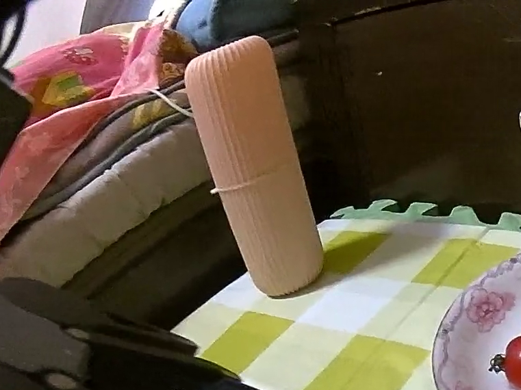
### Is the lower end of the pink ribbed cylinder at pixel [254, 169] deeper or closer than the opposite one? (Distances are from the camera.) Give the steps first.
Ends: lower [294, 293]; upper [222, 46]
Axis, upper to lower (right, down, forward): x=0.33, y=0.91, z=0.27
Result: deeper

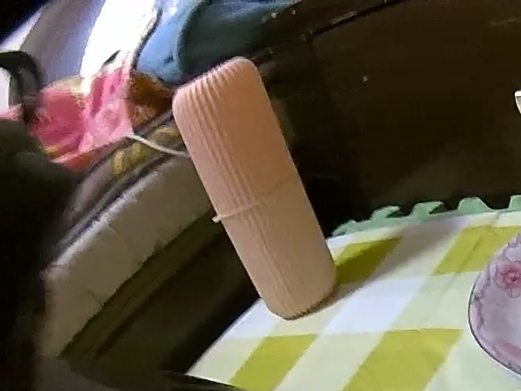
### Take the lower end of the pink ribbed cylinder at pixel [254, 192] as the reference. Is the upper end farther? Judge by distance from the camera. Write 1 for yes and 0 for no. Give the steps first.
Ends: upper [202, 74]; lower [314, 310]
Axis, lower to upper (right, down, forward): x=-0.46, y=-0.86, z=-0.21
Result: 0

